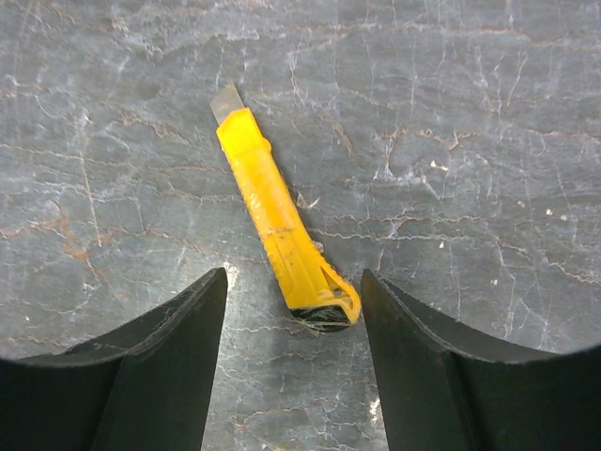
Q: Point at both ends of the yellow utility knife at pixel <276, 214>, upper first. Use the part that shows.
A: <219, 89> and <331, 334>
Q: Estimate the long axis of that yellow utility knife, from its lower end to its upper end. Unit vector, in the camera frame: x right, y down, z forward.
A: [-0.41, -0.88, 0.23]
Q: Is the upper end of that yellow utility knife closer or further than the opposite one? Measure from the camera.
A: Further
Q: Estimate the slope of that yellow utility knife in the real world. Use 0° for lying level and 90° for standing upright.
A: 2 degrees
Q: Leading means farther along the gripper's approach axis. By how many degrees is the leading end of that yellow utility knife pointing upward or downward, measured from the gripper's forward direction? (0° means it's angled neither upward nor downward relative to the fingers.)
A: 26 degrees up
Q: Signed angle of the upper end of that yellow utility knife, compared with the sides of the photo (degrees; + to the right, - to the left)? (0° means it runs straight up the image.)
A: -24
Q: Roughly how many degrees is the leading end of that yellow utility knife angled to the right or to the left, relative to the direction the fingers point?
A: 26 degrees left
